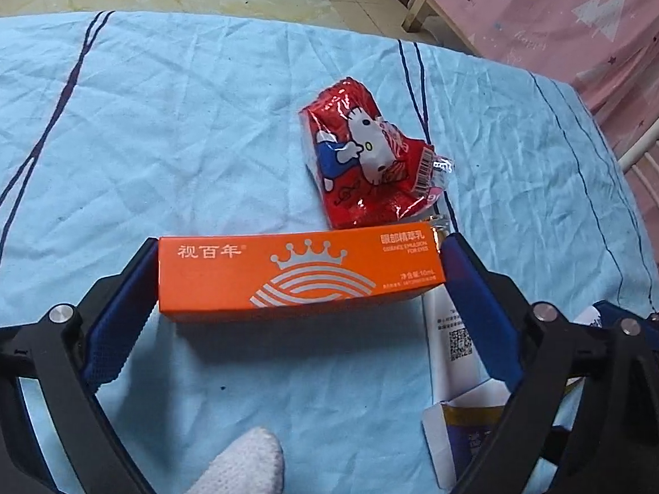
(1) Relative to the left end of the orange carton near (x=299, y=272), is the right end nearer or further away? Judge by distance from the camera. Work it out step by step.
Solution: Ends: right (x=441, y=253); left (x=156, y=276)
Axis, left to right (right, down, forward): (0.96, -0.08, 0.26)
Result: further away
